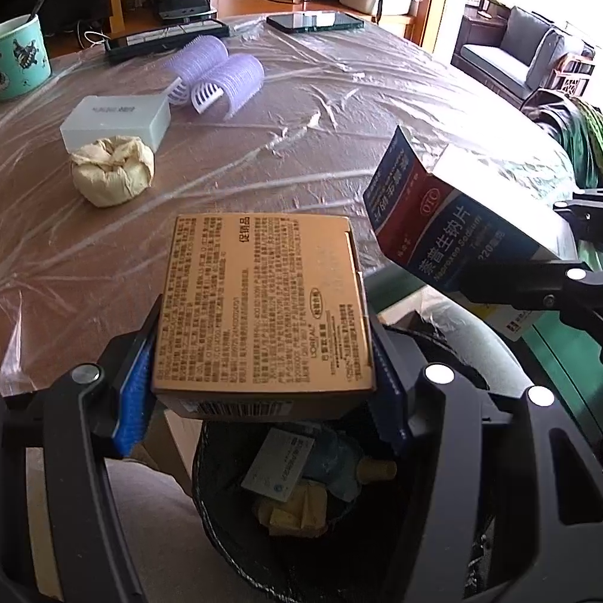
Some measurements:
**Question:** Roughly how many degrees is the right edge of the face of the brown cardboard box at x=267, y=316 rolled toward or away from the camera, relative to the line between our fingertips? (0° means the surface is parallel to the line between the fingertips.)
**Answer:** Away by 1 degree.

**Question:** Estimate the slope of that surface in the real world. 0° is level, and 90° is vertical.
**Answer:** 4 degrees.

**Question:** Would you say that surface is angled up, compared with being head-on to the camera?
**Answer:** Yes.

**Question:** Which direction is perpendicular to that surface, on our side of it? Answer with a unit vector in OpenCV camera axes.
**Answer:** [0.13, -0.45, -0.89]

